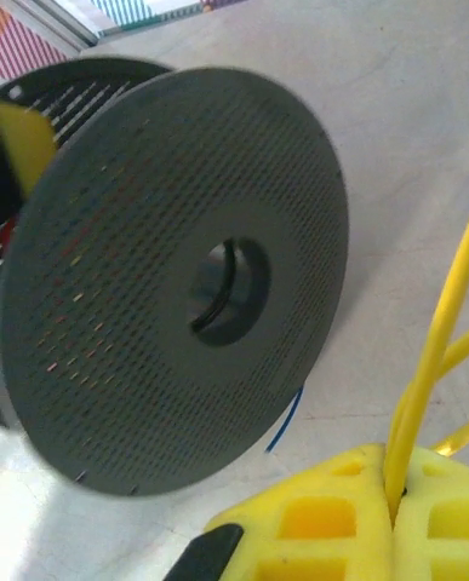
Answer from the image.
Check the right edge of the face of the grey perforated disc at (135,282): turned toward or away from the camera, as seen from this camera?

away from the camera

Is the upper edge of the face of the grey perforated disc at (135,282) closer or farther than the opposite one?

closer

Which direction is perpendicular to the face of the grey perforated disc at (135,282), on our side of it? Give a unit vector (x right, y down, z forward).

(0.65, 0.30, -0.70)

